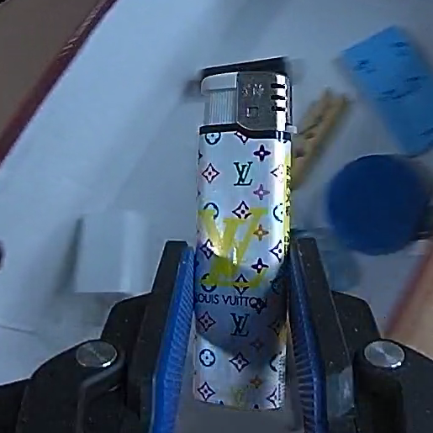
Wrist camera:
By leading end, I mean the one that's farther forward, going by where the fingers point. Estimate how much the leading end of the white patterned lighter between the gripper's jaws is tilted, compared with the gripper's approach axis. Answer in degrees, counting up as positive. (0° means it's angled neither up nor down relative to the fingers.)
62

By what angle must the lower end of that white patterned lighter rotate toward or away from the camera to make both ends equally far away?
turn it away from the camera by 1 degree

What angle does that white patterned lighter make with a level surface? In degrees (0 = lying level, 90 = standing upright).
14 degrees

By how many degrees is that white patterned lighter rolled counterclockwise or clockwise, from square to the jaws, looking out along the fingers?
clockwise by 4 degrees

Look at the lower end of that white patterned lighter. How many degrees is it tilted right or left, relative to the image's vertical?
left by 3 degrees

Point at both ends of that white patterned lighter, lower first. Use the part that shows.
(233,409) and (253,58)

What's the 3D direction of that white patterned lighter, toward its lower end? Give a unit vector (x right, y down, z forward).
(-0.06, 1.00, -0.05)

